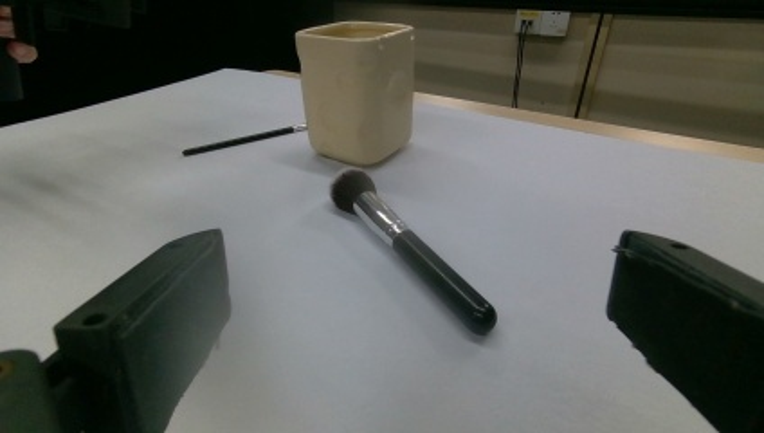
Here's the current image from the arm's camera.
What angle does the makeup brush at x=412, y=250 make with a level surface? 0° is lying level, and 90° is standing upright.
0°
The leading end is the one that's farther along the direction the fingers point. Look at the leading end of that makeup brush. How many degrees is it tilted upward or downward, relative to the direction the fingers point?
15° upward
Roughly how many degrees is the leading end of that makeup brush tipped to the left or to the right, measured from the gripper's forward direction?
31° to the left
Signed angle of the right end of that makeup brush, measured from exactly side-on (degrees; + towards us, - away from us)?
43
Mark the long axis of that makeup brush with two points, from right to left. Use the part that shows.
x=492, y=327 and x=336, y=177
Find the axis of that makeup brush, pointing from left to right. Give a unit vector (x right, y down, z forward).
(0.51, 0.48, -0.72)
